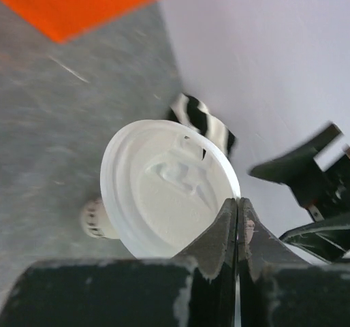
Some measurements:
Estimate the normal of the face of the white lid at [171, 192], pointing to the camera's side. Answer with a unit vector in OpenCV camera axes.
(-0.53, 0.19, -0.82)
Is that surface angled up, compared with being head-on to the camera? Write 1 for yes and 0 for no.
0
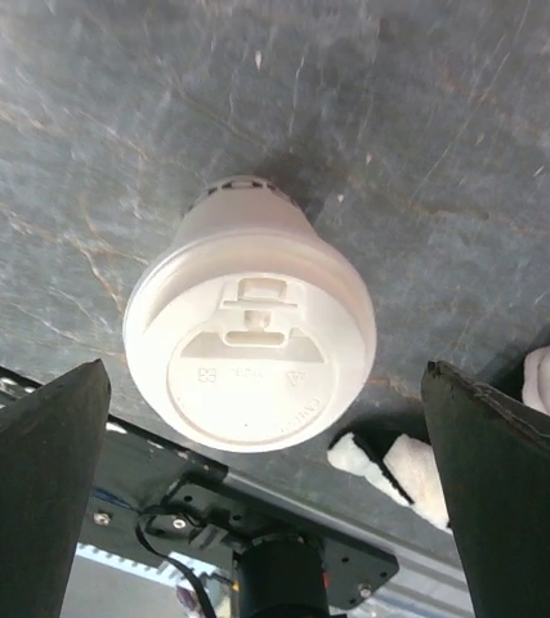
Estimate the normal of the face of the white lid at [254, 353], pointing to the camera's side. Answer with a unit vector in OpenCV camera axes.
(0.09, 0.53, -0.85)
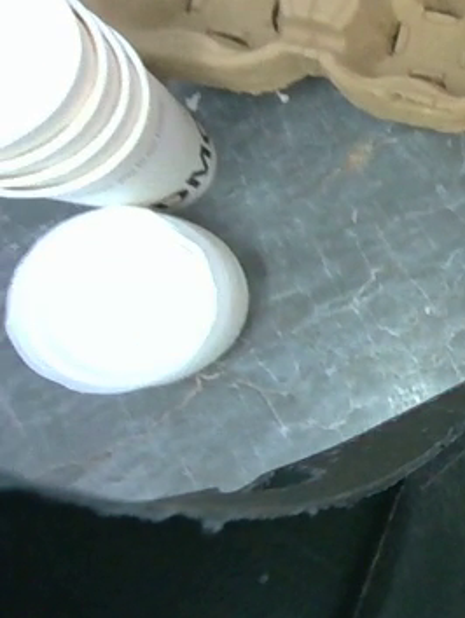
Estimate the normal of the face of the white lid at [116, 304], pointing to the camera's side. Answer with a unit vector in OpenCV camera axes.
(-0.39, -0.01, -0.92)
